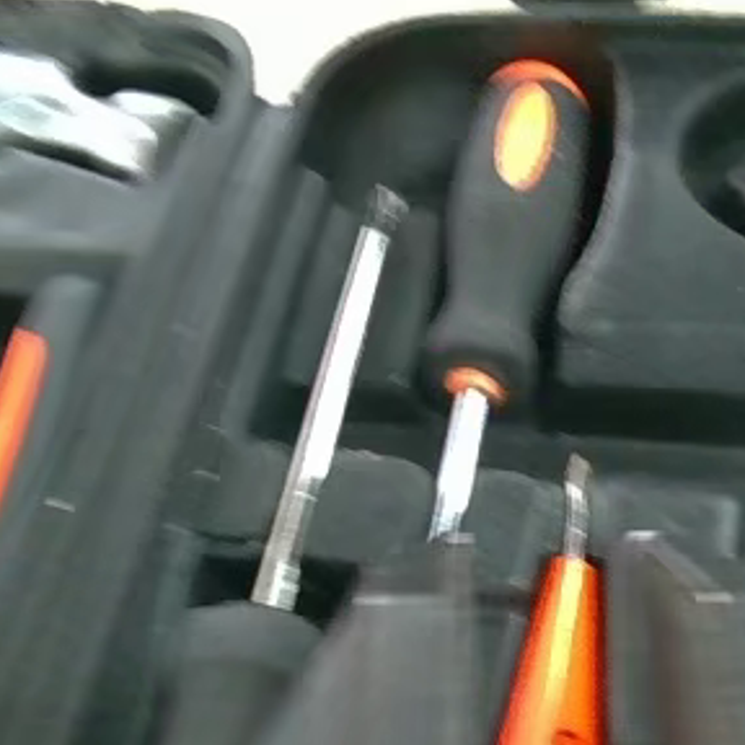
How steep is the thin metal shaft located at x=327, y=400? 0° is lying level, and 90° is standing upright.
1 deg
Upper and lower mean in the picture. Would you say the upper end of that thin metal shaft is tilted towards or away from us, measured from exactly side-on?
away
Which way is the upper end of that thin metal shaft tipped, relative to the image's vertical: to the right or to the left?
right
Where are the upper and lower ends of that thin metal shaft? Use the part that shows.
x=389, y=190 and x=268, y=606
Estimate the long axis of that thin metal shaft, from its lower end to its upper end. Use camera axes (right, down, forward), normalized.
x=0.19, y=-0.71, z=0.68
